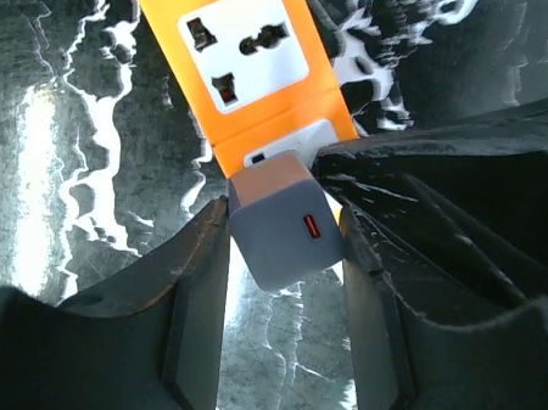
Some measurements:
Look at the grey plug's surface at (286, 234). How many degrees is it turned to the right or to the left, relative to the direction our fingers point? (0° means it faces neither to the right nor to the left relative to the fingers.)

Right by 11°.

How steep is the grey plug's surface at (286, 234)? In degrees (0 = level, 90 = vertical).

8°.

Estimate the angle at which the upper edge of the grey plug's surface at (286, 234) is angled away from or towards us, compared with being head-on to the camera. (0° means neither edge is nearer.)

Towards by 18°.

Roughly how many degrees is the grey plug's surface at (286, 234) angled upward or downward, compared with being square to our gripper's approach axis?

Up by 41°.

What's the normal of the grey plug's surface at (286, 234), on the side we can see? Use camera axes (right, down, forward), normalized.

[0.11, 0.25, -0.96]

